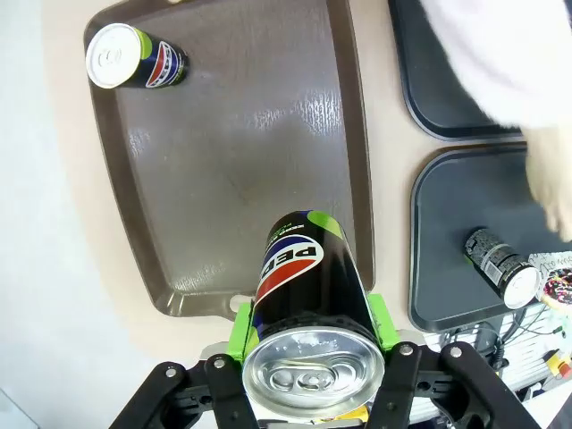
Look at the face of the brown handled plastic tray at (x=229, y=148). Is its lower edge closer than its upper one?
no
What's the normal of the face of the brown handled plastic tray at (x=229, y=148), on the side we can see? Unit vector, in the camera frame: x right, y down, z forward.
[-0.02, 0.36, -0.93]
